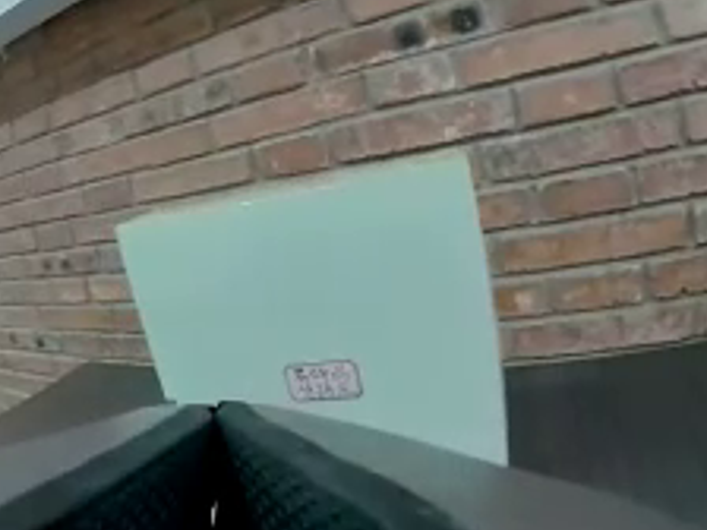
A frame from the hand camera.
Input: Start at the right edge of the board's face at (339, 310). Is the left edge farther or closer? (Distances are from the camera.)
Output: Farther
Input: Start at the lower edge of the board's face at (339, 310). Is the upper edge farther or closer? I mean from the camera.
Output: Closer
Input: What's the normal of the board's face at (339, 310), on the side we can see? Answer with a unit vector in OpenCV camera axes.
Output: [-0.16, 0.32, -0.93]
